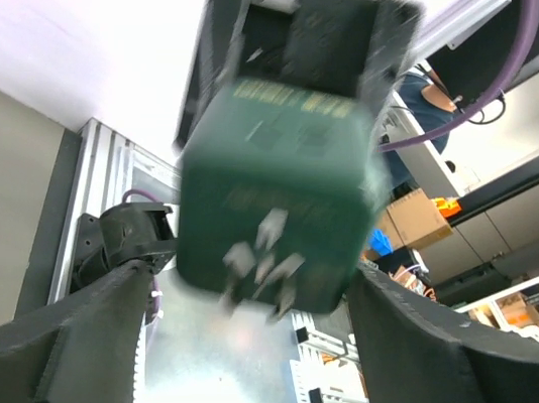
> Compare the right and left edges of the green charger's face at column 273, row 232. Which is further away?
Left
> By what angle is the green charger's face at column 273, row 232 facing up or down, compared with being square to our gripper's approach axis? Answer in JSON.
{"direction": "up", "degrees": 19}
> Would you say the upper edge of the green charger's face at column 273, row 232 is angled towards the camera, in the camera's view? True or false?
True
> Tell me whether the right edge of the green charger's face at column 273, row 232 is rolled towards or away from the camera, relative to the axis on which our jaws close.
Towards
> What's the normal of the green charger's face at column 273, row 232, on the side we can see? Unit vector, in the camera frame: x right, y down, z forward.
[-0.13, 0.47, -0.87]
